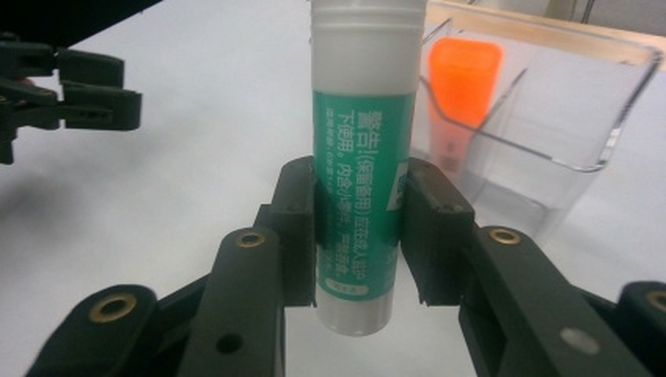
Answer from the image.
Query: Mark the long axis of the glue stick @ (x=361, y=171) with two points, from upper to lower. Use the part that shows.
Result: (x=365, y=0) and (x=357, y=335)
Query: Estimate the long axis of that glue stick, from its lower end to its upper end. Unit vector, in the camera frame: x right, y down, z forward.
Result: (0.00, -0.94, -0.33)
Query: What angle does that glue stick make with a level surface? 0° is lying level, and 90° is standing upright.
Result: 58 degrees
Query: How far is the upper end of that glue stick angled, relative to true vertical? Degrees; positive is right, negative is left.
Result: 5
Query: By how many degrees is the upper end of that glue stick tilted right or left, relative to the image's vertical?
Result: right by 2 degrees
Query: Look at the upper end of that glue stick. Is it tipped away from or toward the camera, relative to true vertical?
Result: away from the camera
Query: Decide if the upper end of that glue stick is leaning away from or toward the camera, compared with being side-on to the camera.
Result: toward the camera
